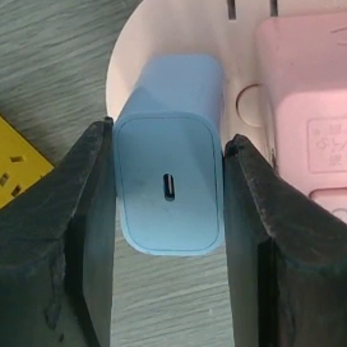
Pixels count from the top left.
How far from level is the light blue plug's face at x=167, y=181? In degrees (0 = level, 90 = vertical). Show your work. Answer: Normal (right, down, forward): (-0.13, 0.44, -0.89)
Up: (-0.11, 0.51, -0.85)
Result: 5 deg.
